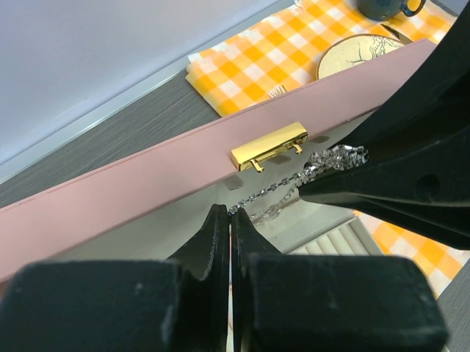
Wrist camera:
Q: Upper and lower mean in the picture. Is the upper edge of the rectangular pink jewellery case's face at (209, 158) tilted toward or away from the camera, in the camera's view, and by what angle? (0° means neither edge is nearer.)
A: 32° away
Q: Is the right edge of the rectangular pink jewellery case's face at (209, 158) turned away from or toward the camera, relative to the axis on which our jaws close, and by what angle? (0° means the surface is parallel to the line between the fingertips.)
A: 0°
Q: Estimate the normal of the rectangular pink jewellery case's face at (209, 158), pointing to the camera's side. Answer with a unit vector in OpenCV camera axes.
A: (0.01, -0.47, -0.88)
